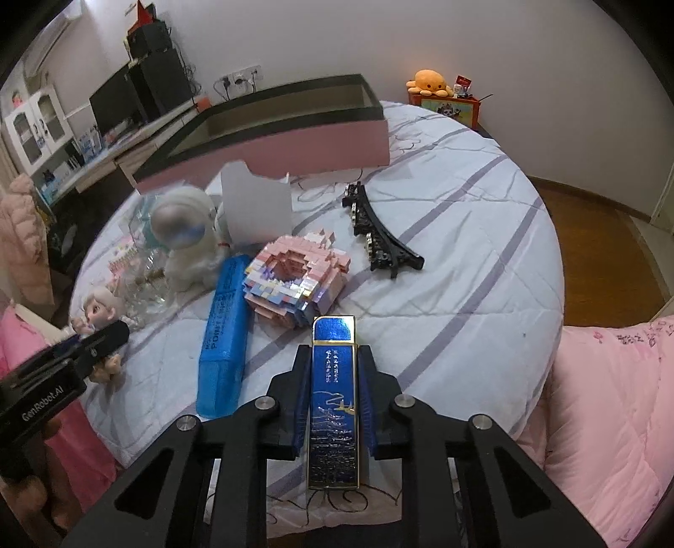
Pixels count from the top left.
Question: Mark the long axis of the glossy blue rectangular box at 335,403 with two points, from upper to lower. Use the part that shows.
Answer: 335,316 and 334,488

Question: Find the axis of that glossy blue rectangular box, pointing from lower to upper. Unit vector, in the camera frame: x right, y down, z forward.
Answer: (0.00, -0.80, 0.59)

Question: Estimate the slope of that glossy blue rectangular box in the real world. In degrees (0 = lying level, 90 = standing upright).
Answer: 1°

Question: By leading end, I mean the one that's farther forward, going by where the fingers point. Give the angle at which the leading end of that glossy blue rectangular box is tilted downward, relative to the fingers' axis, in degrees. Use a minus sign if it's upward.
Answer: -42

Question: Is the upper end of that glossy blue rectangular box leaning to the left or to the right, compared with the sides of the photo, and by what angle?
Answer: 0°

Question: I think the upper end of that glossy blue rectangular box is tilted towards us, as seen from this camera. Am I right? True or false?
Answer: False

